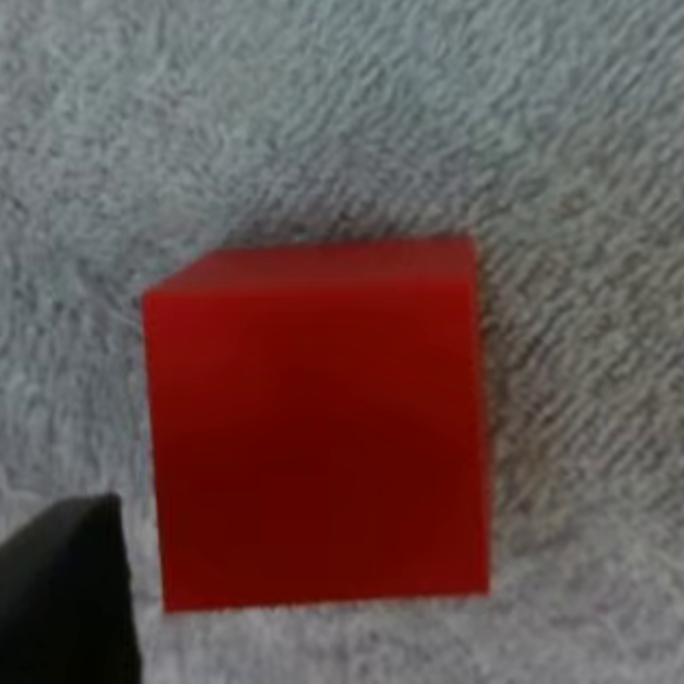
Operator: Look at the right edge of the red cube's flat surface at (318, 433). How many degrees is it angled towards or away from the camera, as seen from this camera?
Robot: 4 degrees towards.
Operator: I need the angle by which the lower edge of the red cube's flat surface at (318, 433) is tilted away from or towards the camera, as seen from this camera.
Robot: 16 degrees away.
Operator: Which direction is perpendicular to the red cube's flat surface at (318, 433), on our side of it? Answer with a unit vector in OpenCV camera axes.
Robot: x=-0.06, y=0.21, z=-0.98
